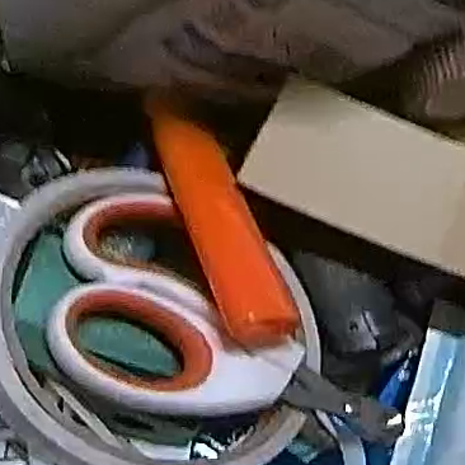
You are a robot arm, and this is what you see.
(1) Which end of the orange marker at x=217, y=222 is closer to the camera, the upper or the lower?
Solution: lower
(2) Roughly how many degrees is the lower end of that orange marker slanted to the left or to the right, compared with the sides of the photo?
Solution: right by 22°
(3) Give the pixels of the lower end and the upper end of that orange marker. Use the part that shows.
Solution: x=269, y=348 and x=168, y=93
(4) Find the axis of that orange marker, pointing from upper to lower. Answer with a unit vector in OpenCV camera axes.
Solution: (0.30, 0.78, -0.55)
